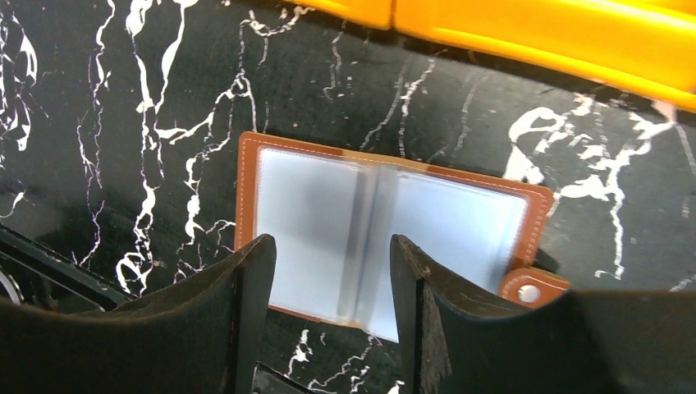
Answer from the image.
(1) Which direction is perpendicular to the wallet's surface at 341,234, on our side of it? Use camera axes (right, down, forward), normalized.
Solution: [-0.25, 0.24, -0.94]
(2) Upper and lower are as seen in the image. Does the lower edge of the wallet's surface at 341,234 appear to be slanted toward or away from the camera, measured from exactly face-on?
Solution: away from the camera
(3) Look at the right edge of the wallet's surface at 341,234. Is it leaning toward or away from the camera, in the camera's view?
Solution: toward the camera
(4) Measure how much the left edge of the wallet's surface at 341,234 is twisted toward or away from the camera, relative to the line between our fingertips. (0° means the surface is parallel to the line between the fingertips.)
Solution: away from the camera by 15 degrees
